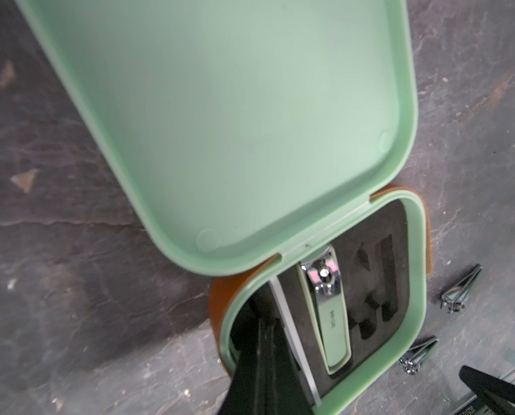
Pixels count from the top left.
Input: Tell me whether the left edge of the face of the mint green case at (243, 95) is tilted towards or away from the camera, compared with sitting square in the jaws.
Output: Towards.
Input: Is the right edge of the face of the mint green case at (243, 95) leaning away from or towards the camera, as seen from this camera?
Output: Away.
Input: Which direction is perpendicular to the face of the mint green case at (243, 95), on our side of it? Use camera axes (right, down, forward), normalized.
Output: (0.27, 0.21, -0.94)
